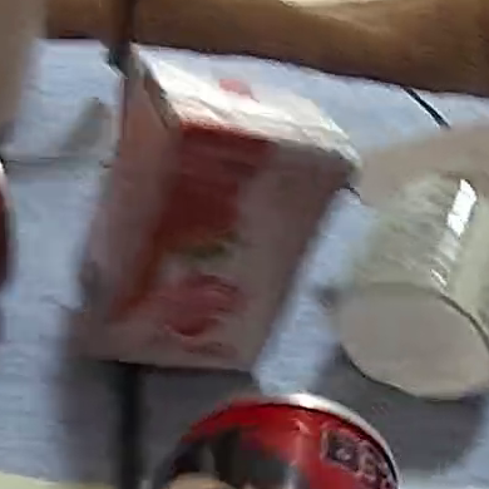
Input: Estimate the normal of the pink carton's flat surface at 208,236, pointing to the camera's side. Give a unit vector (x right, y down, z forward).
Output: x=0.33, y=0.55, z=-0.77
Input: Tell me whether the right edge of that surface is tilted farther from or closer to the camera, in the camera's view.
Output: Farther from the camera.
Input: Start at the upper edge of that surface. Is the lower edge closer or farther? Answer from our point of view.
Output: Farther.
